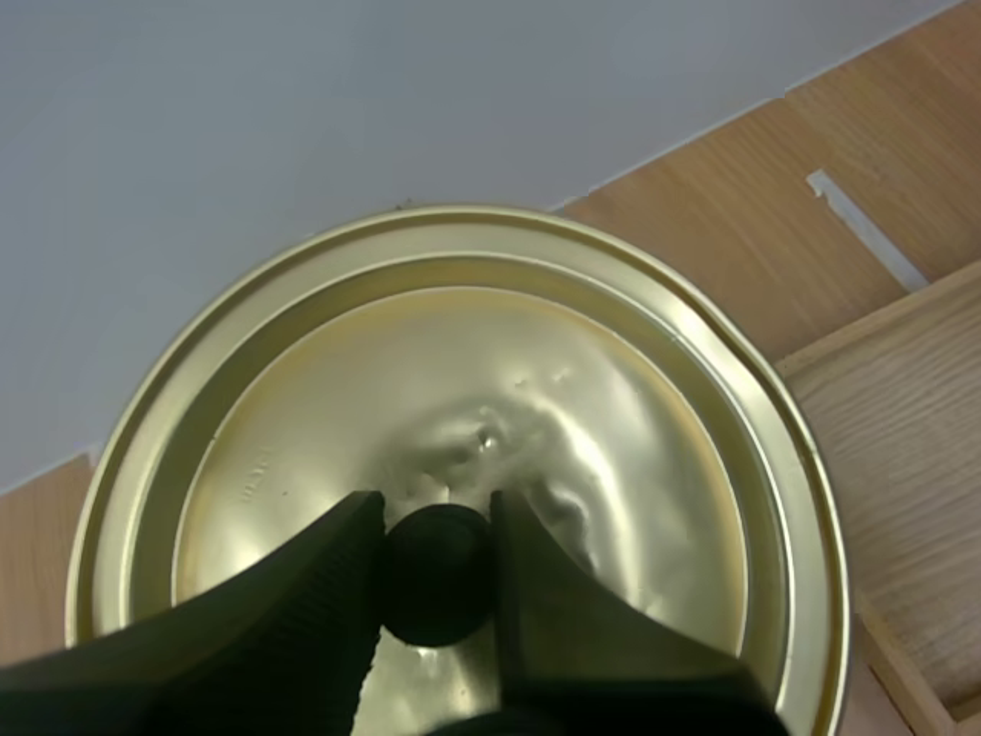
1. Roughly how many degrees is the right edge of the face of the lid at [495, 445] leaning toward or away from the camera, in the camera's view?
4° toward.
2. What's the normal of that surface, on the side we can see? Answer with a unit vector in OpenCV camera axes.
x=-0.08, y=-0.15, z=-0.98
